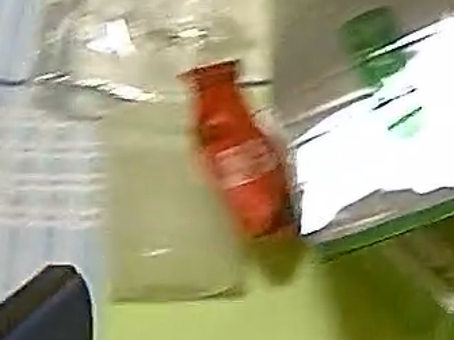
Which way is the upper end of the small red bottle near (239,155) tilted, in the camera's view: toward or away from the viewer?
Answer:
away
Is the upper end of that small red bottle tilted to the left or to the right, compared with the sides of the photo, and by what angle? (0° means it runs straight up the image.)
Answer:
left by 24°
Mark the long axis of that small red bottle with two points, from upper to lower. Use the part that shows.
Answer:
(200,66) and (279,244)
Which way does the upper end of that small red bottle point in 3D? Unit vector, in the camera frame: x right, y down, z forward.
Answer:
[-0.40, -0.91, 0.14]
